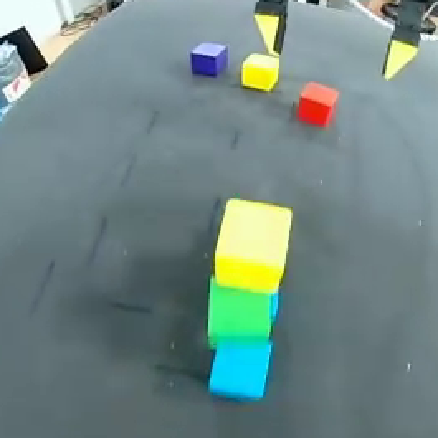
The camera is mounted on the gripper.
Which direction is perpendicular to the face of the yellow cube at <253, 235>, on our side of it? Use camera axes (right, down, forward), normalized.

x=-0.03, y=-0.57, z=-0.82

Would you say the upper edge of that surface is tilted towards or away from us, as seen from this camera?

away from us

